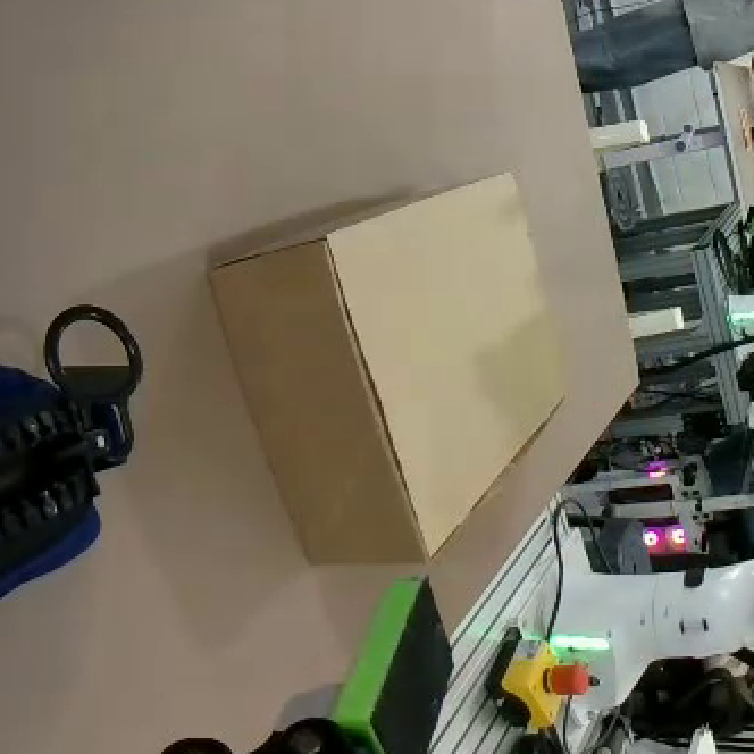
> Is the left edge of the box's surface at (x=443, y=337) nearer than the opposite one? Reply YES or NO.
YES
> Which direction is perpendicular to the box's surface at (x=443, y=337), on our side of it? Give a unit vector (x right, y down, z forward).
(0.81, -0.11, -0.57)
